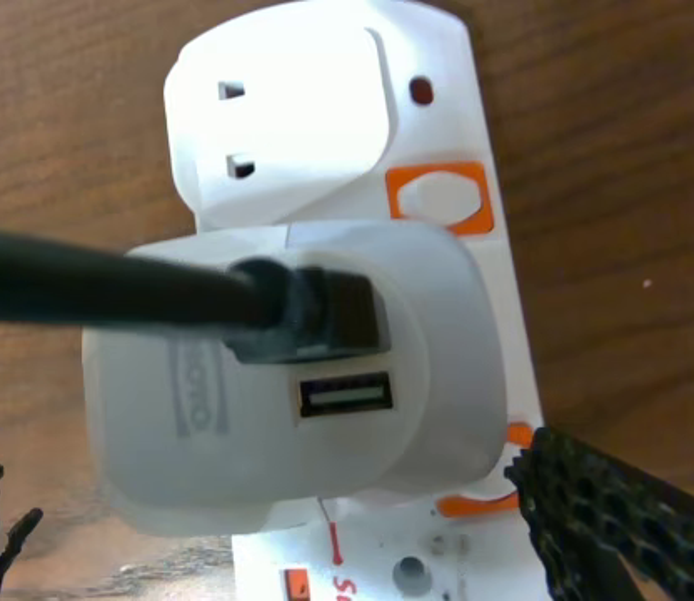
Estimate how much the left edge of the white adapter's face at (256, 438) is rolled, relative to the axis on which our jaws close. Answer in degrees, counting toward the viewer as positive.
-13
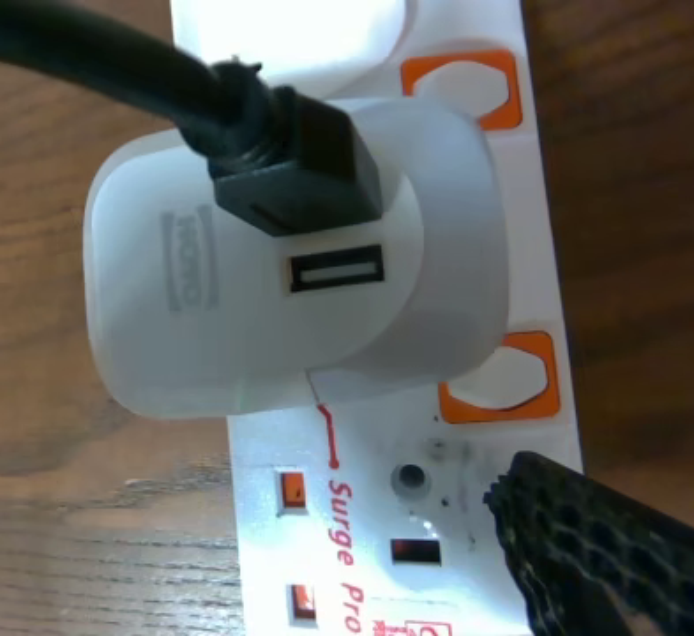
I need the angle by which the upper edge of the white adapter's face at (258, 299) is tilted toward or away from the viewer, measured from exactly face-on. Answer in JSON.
{"direction": "away", "degrees": 2}
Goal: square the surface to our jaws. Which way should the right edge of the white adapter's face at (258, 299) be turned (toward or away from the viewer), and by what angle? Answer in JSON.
{"turn": "away", "degrees": 20}
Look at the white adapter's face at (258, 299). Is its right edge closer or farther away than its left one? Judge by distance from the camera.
Closer.
